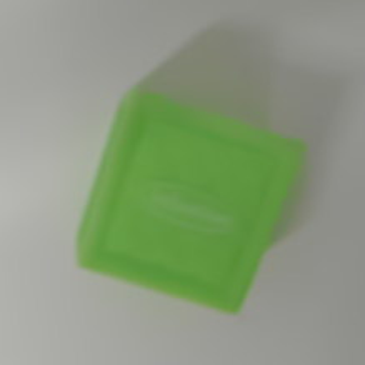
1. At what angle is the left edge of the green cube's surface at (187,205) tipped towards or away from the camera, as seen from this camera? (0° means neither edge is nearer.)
6° towards
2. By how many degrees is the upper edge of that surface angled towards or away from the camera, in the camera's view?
4° towards
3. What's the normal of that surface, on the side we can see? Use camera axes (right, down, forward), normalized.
[0.09, 0.05, -0.99]
